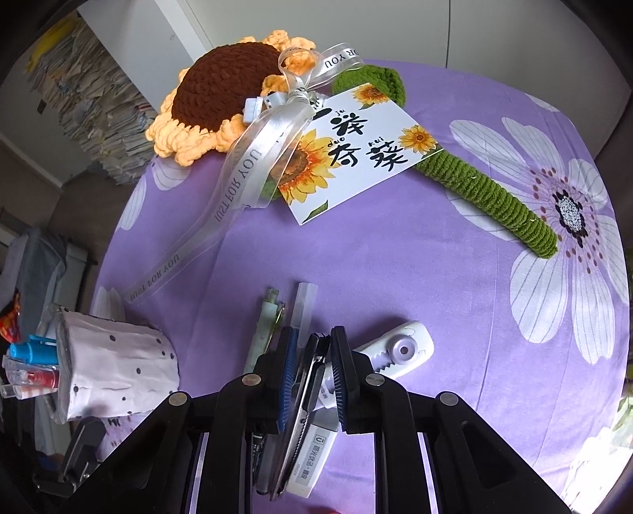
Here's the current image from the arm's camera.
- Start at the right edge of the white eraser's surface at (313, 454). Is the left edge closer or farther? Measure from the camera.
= farther
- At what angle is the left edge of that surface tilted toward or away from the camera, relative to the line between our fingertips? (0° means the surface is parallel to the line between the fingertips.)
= away from the camera by 12 deg
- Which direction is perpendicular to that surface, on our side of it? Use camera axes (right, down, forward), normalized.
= (-0.20, -0.37, -0.91)
